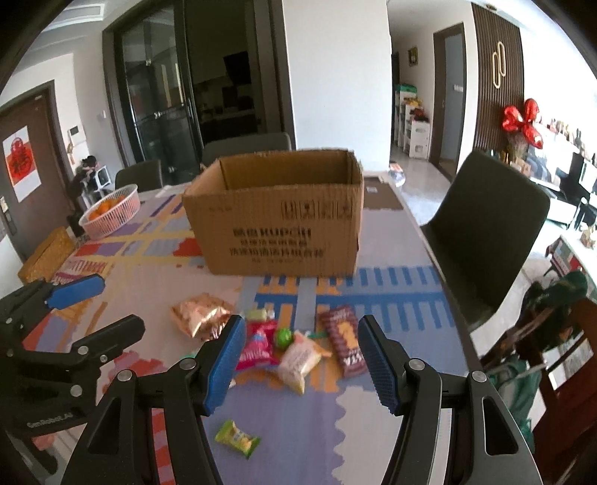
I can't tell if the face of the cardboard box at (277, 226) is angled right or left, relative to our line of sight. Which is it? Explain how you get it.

Normal (right, down, forward): (-0.11, 0.65, -0.75)
Result: left

